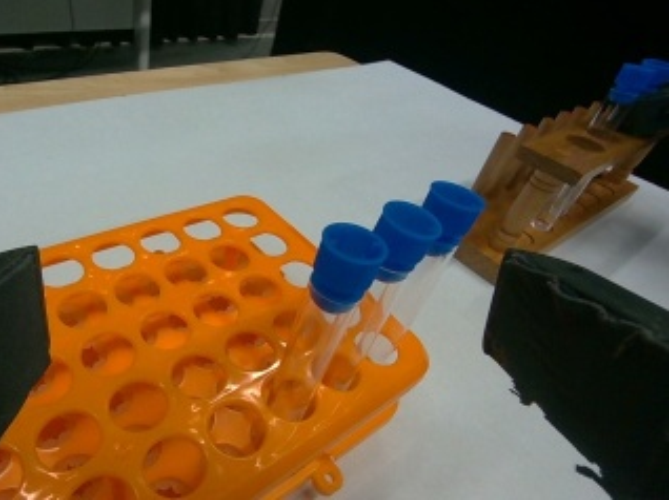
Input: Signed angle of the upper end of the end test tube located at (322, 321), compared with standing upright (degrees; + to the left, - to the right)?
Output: 1
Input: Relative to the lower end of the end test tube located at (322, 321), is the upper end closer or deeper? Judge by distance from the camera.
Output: closer
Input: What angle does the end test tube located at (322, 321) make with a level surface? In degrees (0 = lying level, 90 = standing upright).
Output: 87°
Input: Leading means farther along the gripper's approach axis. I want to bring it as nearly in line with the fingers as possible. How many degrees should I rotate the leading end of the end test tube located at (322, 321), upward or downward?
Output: turn it upward by 64°
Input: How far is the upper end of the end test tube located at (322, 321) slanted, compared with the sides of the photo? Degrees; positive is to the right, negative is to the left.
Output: 23
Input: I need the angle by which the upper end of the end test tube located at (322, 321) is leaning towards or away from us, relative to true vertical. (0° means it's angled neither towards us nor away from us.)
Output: towards us by 3°
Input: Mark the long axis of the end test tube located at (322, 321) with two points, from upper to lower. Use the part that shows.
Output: (363, 227) and (280, 417)
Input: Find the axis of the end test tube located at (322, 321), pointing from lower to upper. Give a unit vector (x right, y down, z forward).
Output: (0.28, -0.72, -0.64)
